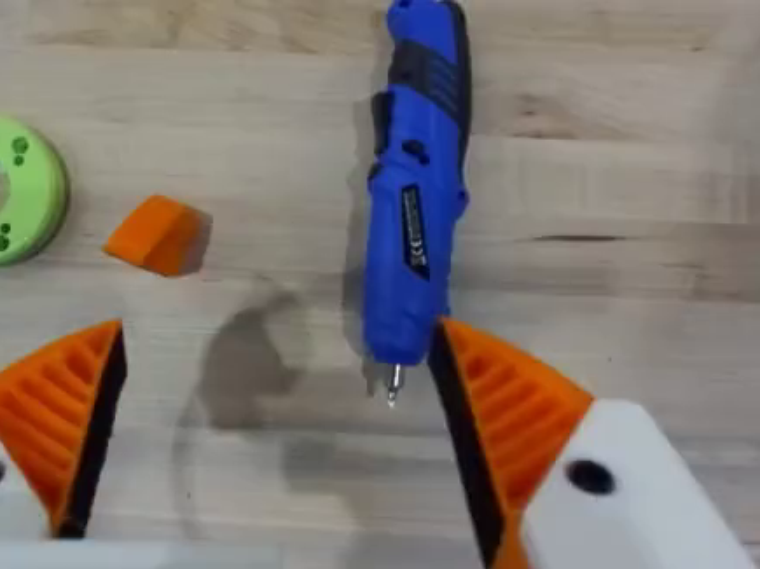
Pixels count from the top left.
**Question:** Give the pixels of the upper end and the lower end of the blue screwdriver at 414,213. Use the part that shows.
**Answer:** 437,0 and 393,405

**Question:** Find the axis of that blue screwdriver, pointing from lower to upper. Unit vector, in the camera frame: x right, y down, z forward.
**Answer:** (0.11, -0.99, 0.12)

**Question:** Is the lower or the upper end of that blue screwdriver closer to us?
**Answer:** the lower end

